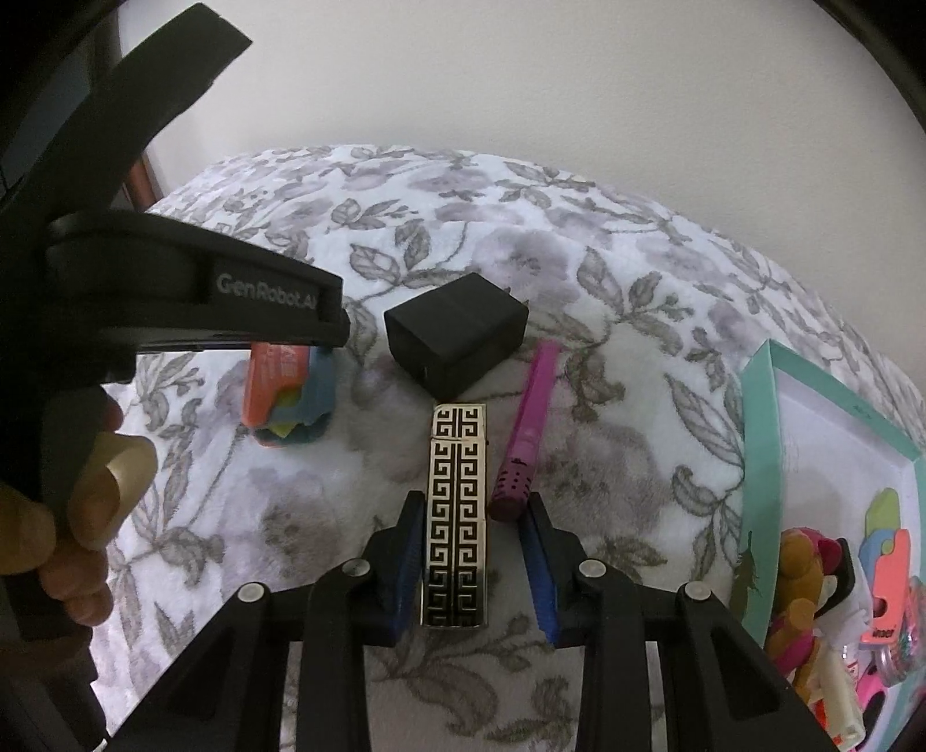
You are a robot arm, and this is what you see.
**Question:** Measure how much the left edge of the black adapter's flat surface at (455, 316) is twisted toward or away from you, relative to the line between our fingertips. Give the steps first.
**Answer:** Normal (right, down, forward): x=0.00, y=-0.64, z=-0.76
Line between the fingertips: x=1.00, y=0.00, z=-0.02
Result: 1 degree toward me

